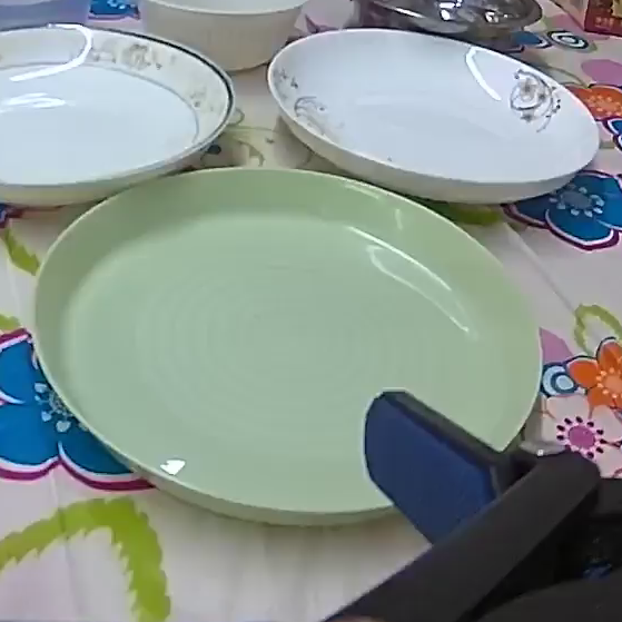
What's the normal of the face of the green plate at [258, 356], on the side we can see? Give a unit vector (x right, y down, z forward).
x=0.17, y=-0.76, z=-0.62
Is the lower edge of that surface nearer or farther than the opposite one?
nearer
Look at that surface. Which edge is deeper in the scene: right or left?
right
